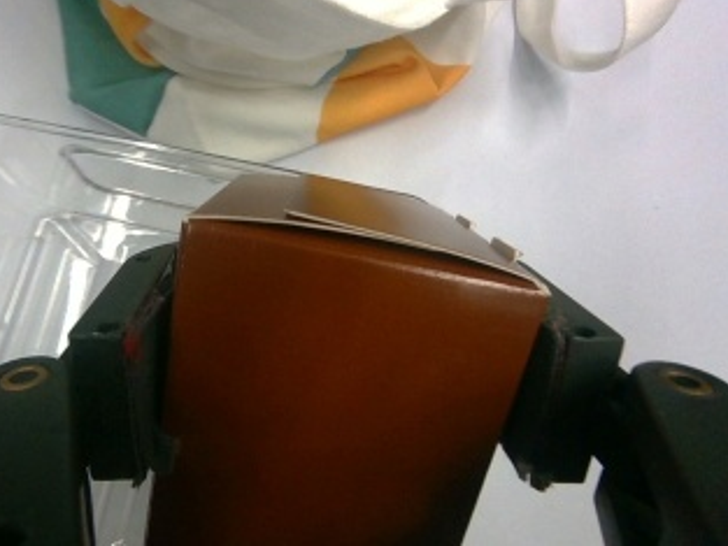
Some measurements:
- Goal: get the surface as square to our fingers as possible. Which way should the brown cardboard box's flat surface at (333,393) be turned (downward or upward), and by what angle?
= turn it down by 4 deg
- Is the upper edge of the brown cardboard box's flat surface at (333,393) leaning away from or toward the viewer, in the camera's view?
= toward
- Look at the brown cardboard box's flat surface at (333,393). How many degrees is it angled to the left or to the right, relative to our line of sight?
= right by 4 deg
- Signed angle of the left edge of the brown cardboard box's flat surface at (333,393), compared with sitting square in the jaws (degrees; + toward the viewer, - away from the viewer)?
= -3
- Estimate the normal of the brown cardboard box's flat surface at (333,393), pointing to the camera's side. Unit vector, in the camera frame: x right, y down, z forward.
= x=0.12, y=0.25, z=-0.96
